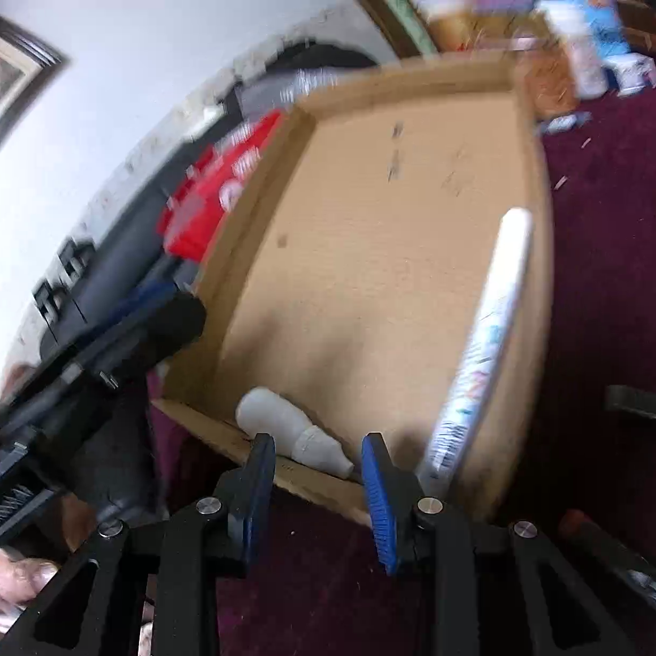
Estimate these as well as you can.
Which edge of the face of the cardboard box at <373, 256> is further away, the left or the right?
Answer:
The left edge
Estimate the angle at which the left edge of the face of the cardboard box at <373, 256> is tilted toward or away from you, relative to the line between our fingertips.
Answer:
Away from me by 35°
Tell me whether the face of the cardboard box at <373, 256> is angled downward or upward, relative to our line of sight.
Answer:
Upward
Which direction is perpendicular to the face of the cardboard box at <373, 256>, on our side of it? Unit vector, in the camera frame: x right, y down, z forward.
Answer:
[-0.54, -0.37, -0.76]
